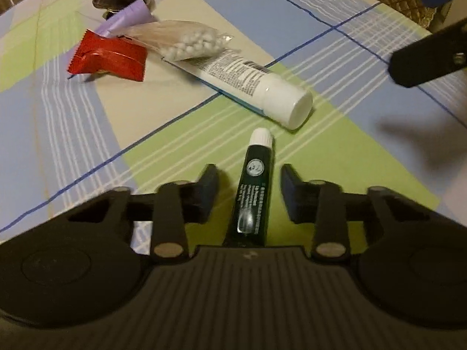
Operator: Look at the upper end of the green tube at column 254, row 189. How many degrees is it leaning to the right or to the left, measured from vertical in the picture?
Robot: right by 9 degrees
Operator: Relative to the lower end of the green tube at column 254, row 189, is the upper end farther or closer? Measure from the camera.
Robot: farther
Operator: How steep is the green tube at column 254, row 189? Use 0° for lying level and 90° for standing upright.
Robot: 2 degrees
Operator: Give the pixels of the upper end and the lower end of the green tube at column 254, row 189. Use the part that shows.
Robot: column 263, row 128 and column 245, row 249
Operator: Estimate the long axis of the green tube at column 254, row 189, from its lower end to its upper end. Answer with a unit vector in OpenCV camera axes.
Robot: x=0.17, y=-0.90, z=0.39
